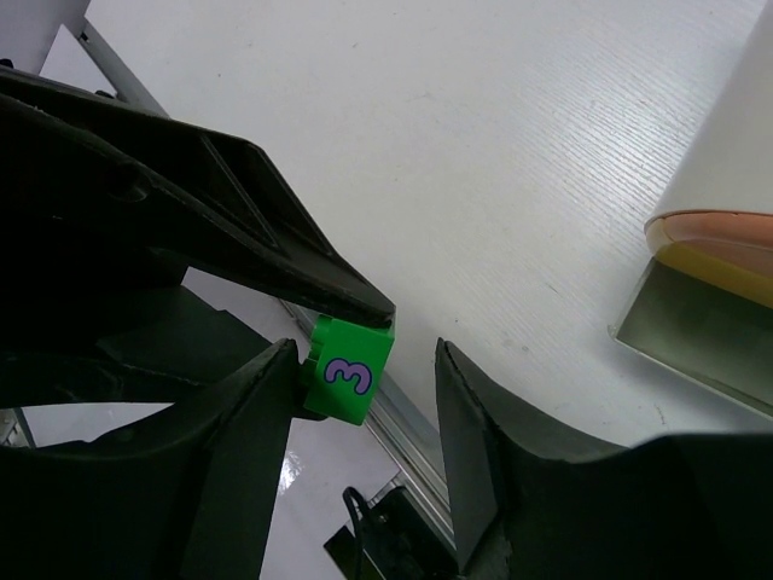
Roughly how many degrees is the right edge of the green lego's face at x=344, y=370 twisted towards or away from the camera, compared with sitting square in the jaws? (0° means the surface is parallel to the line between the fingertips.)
2 degrees towards the camera
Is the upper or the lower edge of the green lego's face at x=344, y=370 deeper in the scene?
The lower edge
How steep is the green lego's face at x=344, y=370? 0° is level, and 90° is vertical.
31 degrees
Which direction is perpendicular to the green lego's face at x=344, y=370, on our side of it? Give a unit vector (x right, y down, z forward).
x=-0.04, y=0.28, z=-0.96
